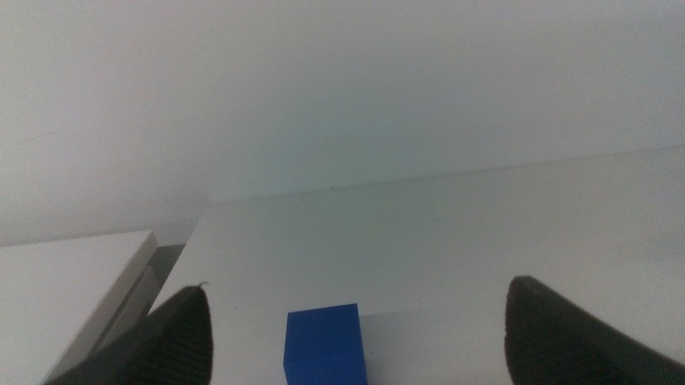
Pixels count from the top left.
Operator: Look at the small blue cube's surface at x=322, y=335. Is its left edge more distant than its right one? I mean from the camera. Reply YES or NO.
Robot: YES
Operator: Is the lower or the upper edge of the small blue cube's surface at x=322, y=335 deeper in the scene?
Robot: The upper edge.
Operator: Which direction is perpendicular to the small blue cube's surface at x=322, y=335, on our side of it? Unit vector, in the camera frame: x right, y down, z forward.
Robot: x=-0.14, y=-0.89, z=-0.44
